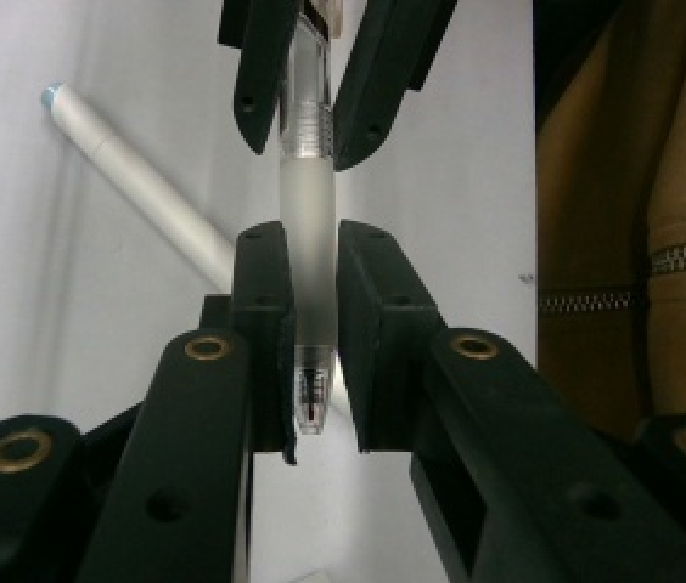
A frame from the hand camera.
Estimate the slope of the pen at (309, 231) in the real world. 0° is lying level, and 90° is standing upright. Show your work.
Ends: upper (302, 13); lower (316, 433)
Axis, lower to upper (right, down, forward): x=-0.04, y=-0.99, z=0.14
Up: x=0.17, y=-0.20, z=-0.96
Result: 3°
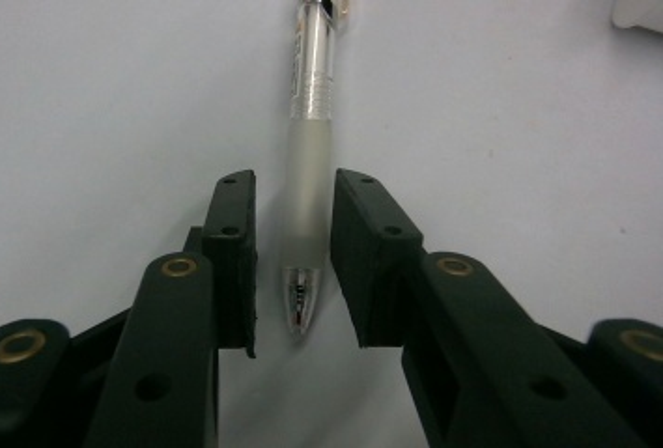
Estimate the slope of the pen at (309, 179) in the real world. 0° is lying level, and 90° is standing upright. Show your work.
Ends: upper (320, 0); lower (300, 342)
Axis, lower to upper (right, down, forward): x=0.05, y=-0.98, z=0.20
Up: x=0.11, y=-0.21, z=-0.97
Result: 1°
